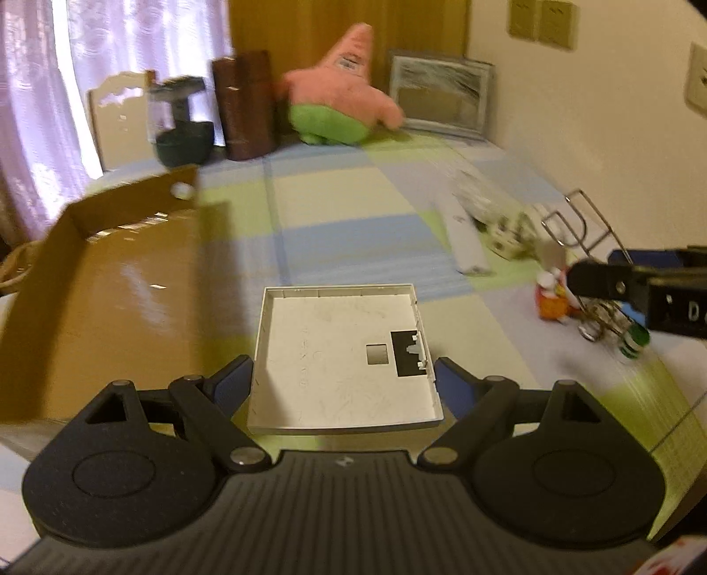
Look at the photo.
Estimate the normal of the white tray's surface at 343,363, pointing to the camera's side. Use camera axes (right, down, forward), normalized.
(0.01, -0.68, -0.74)
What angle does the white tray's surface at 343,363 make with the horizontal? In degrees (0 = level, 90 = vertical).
3 deg
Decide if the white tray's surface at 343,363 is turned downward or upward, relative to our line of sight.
up
